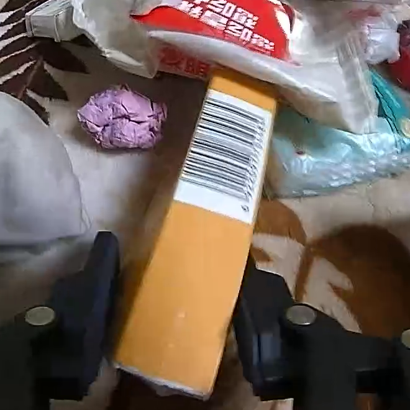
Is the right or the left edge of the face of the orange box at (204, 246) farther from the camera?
The right edge.
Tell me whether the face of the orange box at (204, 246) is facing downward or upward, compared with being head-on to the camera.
Upward.
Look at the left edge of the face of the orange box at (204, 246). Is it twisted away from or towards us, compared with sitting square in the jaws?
Towards us.
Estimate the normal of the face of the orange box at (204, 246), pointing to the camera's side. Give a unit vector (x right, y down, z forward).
[0.23, -0.39, -0.89]
